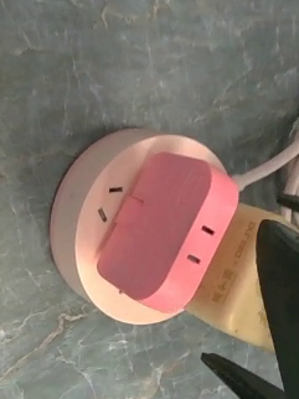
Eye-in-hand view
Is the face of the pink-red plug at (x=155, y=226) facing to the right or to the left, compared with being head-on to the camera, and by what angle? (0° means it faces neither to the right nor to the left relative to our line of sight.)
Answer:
To the left by 46 degrees.
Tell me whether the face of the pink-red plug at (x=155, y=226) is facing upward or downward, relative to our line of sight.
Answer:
Upward.
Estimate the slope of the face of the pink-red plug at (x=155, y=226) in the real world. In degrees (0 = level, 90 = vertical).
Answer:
89 degrees.
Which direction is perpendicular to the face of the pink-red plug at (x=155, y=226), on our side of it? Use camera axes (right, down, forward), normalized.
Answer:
[-0.69, -0.36, -0.63]
